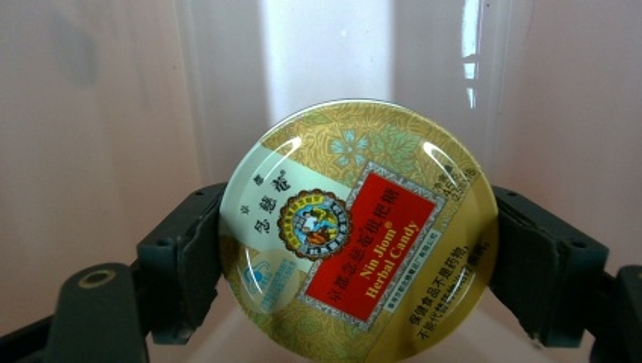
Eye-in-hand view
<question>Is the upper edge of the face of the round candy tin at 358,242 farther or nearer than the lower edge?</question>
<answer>nearer</answer>
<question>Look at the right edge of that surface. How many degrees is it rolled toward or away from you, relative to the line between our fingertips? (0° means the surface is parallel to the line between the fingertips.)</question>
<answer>toward by 1 degree</answer>
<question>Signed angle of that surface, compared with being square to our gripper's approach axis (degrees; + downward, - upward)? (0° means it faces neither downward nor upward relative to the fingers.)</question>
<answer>-7</answer>
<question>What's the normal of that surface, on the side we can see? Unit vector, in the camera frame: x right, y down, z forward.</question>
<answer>(-0.02, 0.20, -0.98)</answer>
